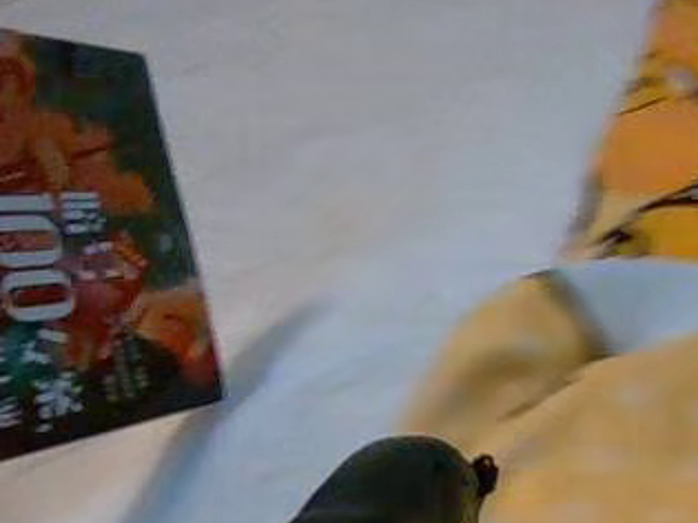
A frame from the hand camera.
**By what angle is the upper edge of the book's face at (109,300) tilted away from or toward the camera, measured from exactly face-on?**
6 degrees away

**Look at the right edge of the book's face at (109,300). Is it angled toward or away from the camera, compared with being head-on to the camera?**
away

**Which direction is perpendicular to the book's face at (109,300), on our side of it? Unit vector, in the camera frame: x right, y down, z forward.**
[0.69, -0.11, -0.71]

